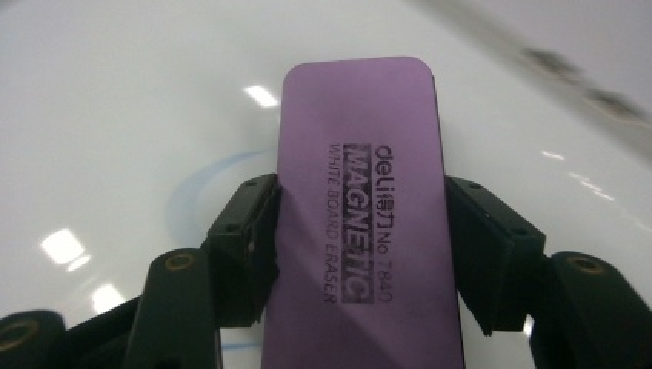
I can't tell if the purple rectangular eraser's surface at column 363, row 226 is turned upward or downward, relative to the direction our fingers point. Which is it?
up
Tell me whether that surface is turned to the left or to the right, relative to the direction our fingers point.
left
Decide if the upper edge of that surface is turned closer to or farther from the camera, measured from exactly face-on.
farther
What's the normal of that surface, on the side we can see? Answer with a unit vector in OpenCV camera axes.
x=-0.11, y=-0.31, z=-0.94
